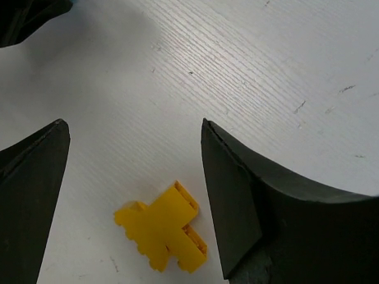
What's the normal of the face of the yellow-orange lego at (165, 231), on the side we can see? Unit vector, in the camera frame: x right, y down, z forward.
x=-0.08, y=0.05, z=-1.00

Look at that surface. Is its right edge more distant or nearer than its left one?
nearer

